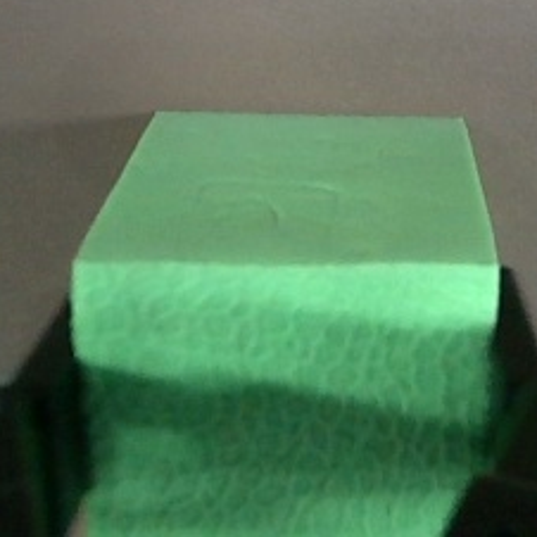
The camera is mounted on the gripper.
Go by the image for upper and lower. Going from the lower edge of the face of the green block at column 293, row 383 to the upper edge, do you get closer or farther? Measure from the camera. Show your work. Normal (right, down, forward): x=-0.03, y=0.43, z=-0.90
Result: closer
